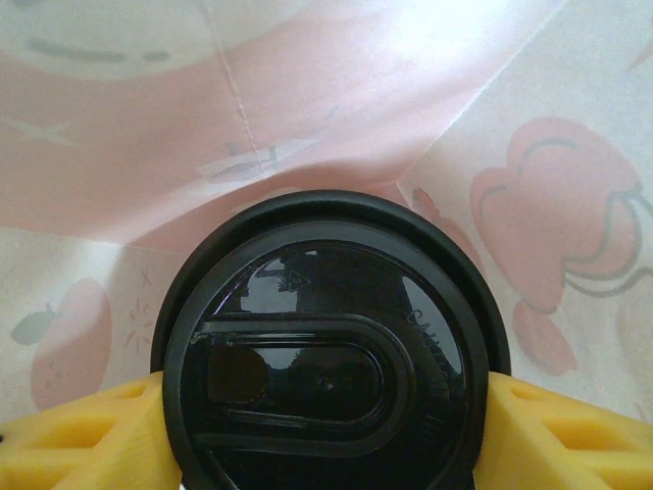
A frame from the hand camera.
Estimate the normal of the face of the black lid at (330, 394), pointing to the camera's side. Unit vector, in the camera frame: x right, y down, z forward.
x=0.02, y=-0.11, z=-0.99
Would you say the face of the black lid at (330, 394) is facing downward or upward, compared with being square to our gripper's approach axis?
Upward
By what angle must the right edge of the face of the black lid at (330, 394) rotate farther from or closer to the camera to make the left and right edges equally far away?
Turn it 2° closer to the camera
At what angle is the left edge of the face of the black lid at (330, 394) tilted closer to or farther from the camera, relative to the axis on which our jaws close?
2° closer to the camera
